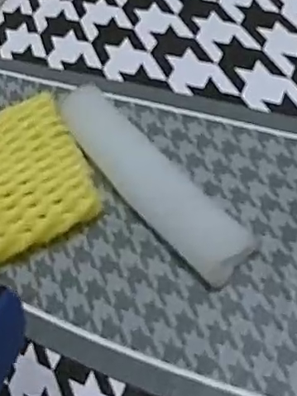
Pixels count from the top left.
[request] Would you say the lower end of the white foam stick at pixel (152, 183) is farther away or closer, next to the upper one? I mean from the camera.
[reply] closer
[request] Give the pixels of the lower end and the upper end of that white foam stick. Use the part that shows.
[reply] (238, 270) and (68, 94)
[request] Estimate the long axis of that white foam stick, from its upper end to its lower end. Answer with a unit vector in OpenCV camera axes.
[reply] (0.58, 0.61, -0.54)
